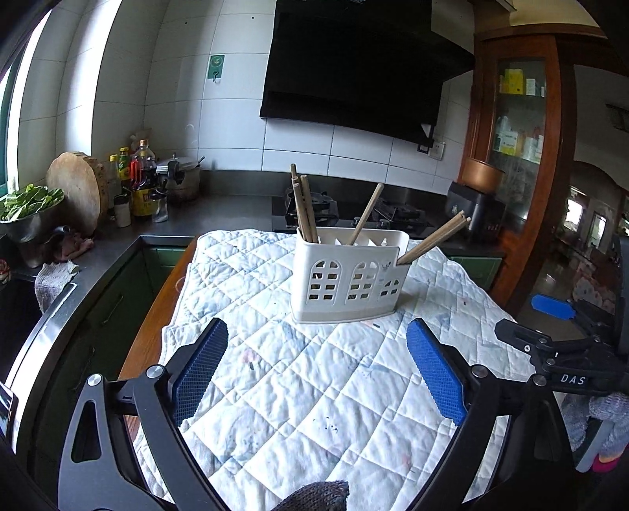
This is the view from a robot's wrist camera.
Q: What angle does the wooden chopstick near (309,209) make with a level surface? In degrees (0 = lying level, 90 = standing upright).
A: 64°.
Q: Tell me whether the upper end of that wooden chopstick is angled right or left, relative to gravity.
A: Left.
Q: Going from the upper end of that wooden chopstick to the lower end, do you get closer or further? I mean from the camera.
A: Further.
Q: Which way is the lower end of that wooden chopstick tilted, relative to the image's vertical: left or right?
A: Right.
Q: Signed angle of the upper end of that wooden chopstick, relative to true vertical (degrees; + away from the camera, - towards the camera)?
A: -23
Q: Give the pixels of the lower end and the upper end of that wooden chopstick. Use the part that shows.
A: (315,243) and (303,174)
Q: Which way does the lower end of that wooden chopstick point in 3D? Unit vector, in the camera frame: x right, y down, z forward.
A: [0.12, 0.64, 0.75]
